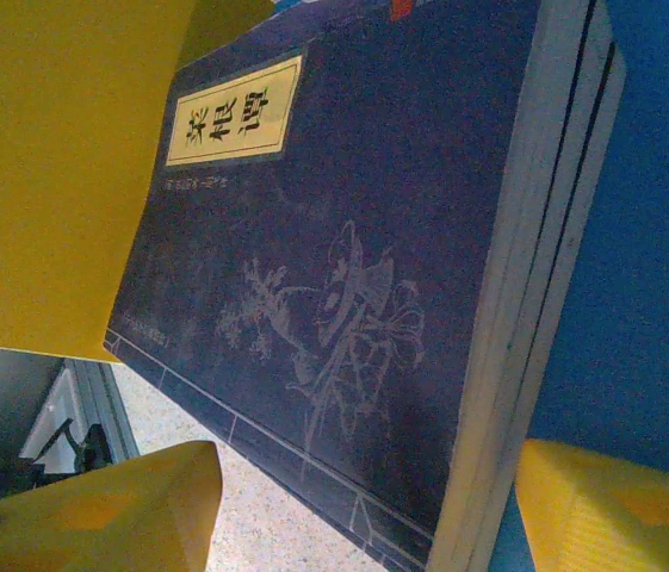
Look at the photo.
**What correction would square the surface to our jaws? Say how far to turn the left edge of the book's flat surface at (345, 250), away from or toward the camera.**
Turn it 43 deg toward the camera.

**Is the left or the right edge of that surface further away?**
Left.

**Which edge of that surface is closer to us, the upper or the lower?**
Lower.

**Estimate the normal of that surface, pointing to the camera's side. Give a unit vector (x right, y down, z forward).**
x=-0.73, y=-0.15, z=-0.67

